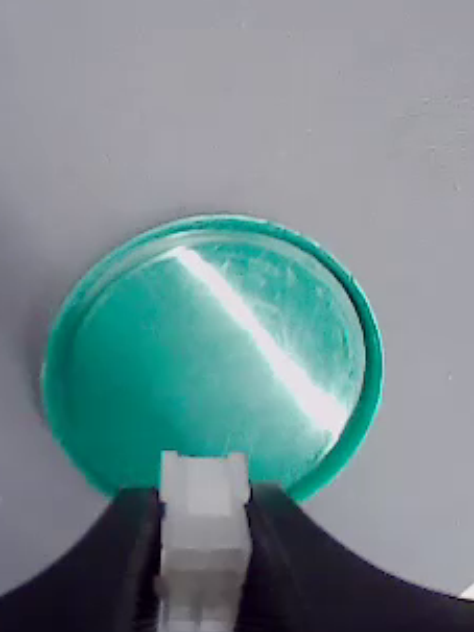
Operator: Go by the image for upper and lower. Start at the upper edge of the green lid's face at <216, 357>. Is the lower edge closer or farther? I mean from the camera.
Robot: farther
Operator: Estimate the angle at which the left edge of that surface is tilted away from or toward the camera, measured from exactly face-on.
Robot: toward the camera by 5 degrees
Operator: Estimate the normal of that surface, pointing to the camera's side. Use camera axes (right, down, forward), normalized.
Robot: (0.12, 0.12, -0.99)
